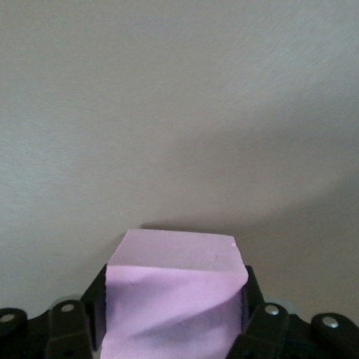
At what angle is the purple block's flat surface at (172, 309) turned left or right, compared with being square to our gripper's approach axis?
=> Right by 2°
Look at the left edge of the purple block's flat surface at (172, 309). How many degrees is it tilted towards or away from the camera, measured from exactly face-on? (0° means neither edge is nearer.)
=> Away by 3°
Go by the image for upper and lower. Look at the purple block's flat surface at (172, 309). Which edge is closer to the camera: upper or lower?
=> Upper
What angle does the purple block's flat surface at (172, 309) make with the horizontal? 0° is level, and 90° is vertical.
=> 2°
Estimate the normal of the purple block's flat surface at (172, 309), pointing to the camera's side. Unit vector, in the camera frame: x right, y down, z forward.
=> [-0.03, 0.07, -1.00]
